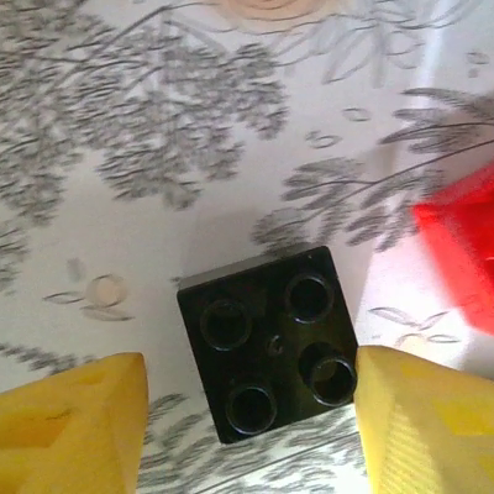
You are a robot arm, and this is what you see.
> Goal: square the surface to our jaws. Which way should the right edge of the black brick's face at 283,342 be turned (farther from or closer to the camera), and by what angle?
turn it closer to the camera by 8 deg
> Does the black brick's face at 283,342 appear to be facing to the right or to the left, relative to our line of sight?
right
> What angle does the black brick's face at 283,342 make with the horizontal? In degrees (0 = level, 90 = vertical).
4 deg
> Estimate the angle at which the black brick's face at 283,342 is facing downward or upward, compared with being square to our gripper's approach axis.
up by 30 deg
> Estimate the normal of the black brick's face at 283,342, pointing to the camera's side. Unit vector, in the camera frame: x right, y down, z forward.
x=0.14, y=0.02, z=-0.99
